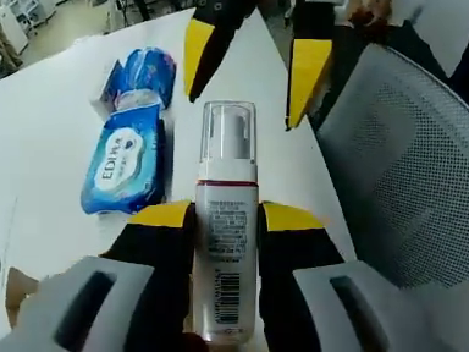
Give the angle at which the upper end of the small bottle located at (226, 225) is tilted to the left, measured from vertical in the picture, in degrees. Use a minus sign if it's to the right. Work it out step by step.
Ends: upper (226, 102); lower (226, 344)
Result: 0
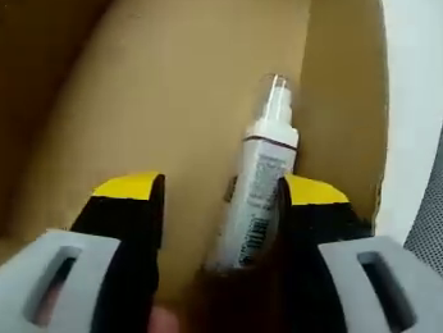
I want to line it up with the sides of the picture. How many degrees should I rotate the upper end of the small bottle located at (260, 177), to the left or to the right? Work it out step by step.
Ends: upper (284, 76); lower (230, 275)
Result: turn it left by 15°
